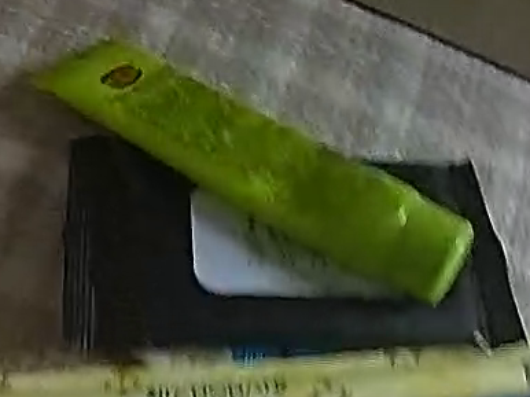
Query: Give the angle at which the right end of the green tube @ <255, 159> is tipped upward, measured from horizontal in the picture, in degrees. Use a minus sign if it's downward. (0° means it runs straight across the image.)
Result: -29
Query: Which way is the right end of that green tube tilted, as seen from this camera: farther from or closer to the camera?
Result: Closer.
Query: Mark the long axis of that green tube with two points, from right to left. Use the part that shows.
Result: <458, 273> and <52, 47>
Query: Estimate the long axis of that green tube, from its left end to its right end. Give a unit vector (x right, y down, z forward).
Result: [0.82, 0.47, -0.33]
